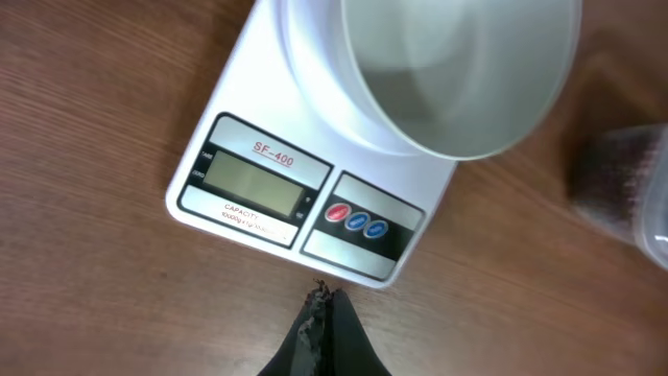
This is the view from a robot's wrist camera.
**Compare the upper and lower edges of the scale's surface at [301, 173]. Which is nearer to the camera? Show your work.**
Normal (right, down, forward): [0.32, 0.23, -0.92]
Result: the upper edge

